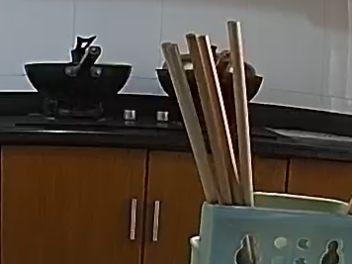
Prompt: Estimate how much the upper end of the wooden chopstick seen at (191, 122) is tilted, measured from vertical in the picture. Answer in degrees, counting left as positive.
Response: 16

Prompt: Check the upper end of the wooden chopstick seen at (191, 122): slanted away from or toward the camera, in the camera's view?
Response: toward the camera

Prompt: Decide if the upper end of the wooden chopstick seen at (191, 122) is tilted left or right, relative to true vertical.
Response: left

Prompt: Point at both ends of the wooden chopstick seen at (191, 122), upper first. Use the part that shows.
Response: (166, 41) and (214, 203)

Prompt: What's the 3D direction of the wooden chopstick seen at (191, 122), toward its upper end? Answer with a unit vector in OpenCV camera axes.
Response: (-0.26, -0.89, -0.36)

